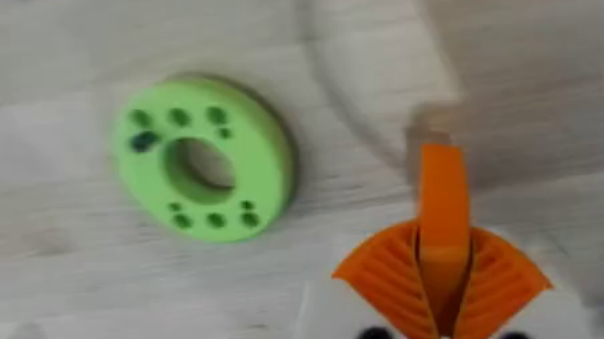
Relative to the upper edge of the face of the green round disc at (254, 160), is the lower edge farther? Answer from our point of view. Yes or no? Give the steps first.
Normal (right, down, forward): (-0.29, 0.43, -0.86)
Result: Yes.
